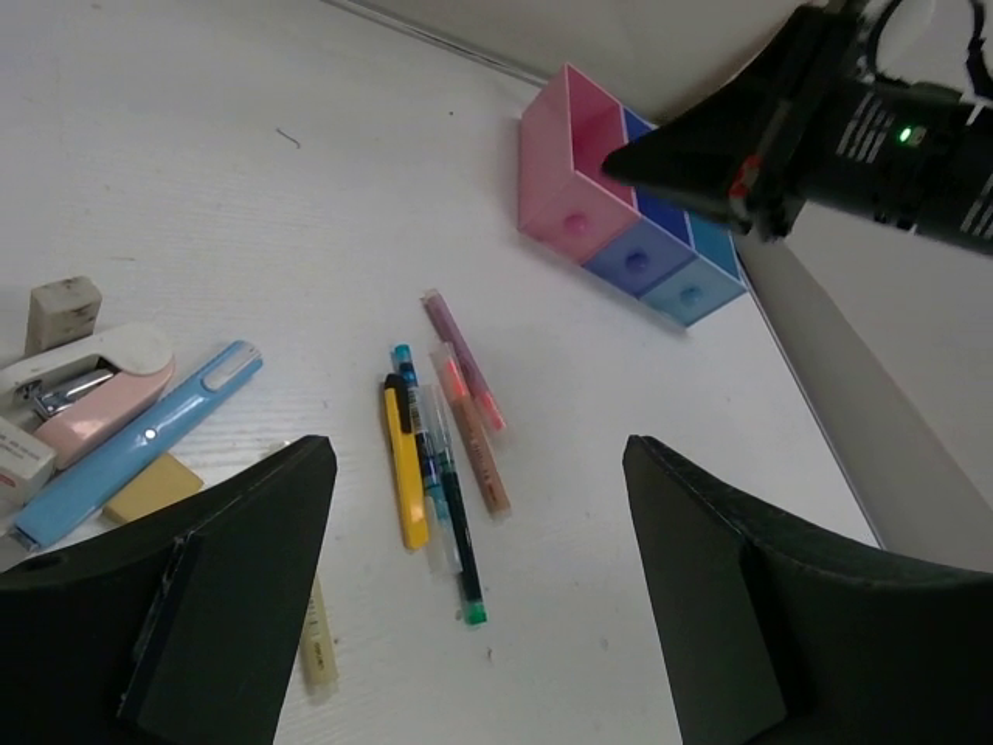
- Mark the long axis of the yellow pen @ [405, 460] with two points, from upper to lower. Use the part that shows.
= [392, 374] and [419, 549]
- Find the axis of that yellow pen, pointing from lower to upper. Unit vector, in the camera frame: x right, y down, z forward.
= [-0.20, -0.90, 0.38]
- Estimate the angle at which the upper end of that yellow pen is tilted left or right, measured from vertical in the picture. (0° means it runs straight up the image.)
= left by 8°
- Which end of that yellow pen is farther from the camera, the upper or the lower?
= upper
